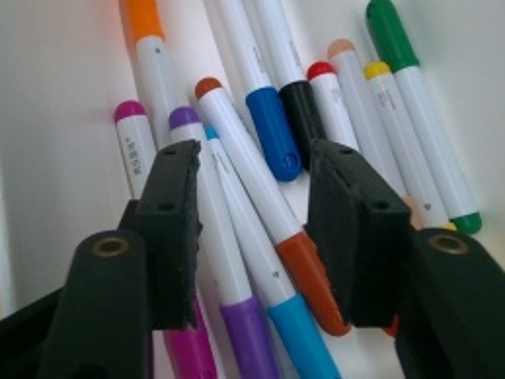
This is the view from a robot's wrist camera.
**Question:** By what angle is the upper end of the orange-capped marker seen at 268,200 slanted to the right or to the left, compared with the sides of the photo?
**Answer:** To the left by 29°

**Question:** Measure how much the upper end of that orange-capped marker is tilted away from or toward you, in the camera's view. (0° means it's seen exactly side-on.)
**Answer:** Away from me by 7°

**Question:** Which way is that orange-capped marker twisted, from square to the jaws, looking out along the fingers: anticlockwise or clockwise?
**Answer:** Anticlockwise

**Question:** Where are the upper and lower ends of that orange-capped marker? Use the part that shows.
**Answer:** 202,79 and 342,335

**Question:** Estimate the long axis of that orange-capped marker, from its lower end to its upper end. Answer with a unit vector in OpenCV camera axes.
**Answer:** (-0.47, -0.87, 0.14)

